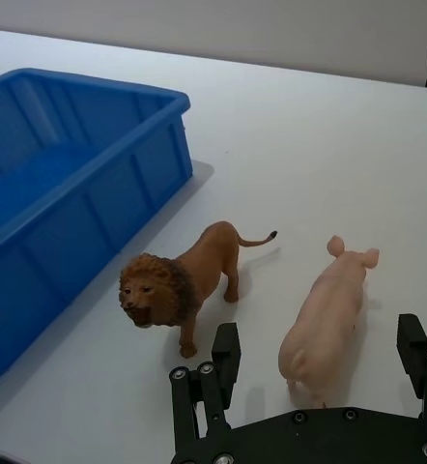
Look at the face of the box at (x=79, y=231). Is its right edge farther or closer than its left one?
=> farther
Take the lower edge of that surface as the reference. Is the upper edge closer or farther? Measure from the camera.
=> closer
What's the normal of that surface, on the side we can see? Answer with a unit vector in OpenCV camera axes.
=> x=0.88, y=0.29, z=-0.38
